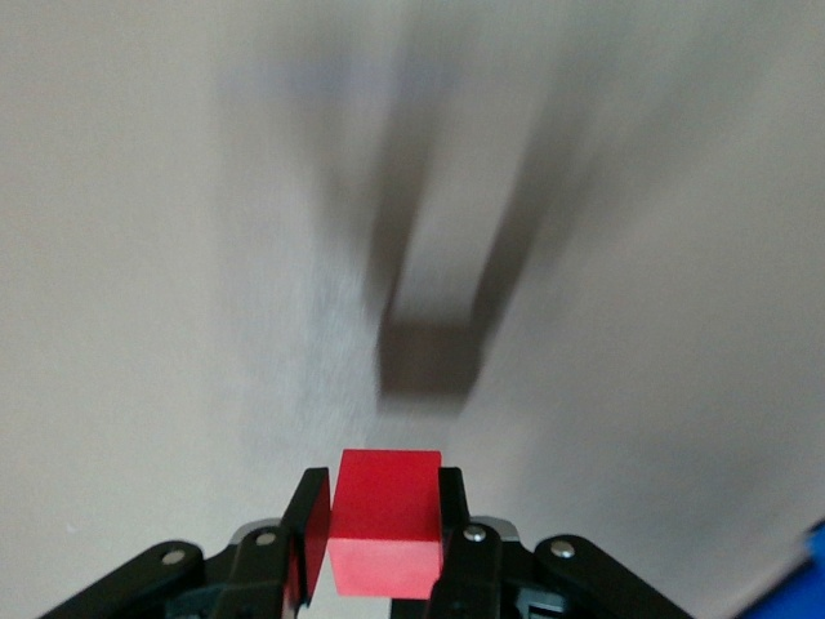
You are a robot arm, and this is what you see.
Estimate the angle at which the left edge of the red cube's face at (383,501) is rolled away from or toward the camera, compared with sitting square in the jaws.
3 degrees away from the camera
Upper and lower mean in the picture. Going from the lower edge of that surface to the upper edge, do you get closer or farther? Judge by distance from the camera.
farther
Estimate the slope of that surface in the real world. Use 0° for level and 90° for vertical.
88 degrees
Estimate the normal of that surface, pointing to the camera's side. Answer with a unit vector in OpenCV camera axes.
(-0.06, -0.87, -0.48)
